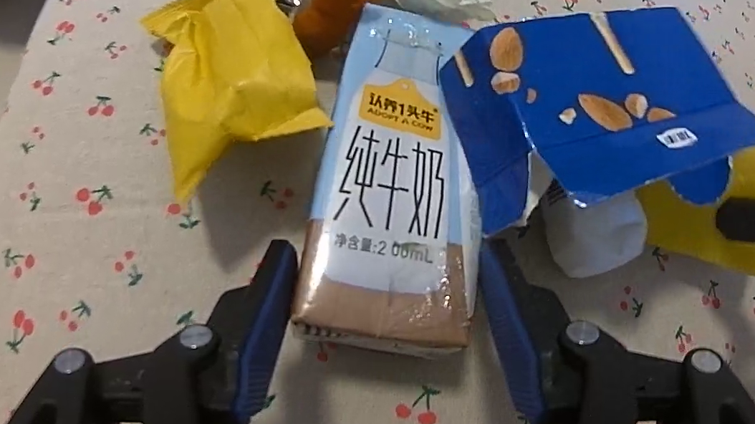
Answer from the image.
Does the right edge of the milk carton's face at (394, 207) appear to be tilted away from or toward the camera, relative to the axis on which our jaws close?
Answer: away
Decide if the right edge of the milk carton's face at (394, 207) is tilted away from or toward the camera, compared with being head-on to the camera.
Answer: away
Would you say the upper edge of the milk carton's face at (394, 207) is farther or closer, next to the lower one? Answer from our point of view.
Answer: farther
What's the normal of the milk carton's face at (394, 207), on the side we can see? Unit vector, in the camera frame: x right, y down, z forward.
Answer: x=0.21, y=-0.37, z=-0.90
